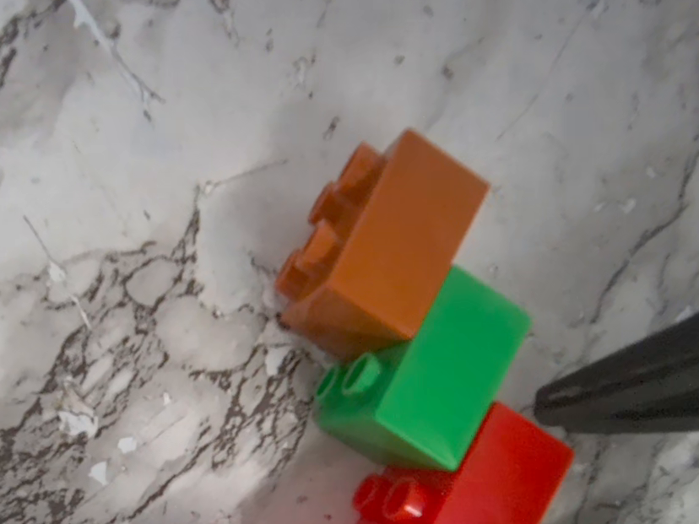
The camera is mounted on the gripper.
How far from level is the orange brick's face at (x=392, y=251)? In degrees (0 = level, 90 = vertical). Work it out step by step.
Normal (right, down, forward): (0.34, -0.26, -0.90)
Up: (0.39, -0.26, -0.89)
Result: 3 deg
